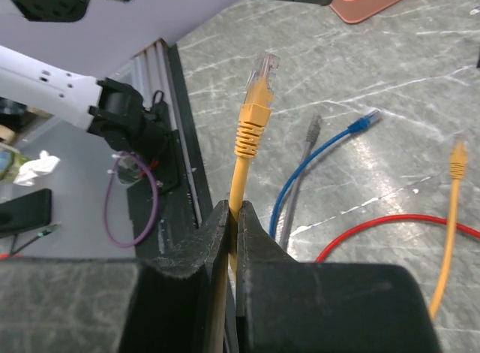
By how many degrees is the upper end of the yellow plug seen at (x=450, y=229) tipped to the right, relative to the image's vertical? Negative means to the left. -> 8
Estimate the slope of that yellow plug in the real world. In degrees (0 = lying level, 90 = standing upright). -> 1°
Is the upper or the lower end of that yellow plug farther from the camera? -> the upper end
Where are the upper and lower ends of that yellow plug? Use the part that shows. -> (x=462, y=140) and (x=437, y=321)
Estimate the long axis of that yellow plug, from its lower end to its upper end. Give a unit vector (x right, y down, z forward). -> x=0.31, y=-0.92, z=0.22
